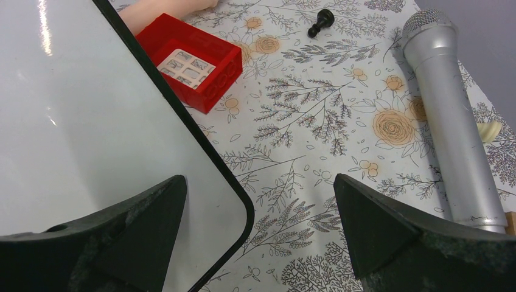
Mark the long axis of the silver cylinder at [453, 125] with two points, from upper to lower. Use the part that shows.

[425, 24] and [482, 233]

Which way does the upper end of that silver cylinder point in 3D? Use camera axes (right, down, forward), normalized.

[0.04, -0.92, 0.39]

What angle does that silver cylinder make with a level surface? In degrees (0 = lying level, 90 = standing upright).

4°.

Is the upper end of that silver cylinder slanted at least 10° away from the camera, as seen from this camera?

Yes.

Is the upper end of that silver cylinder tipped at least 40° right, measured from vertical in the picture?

No.

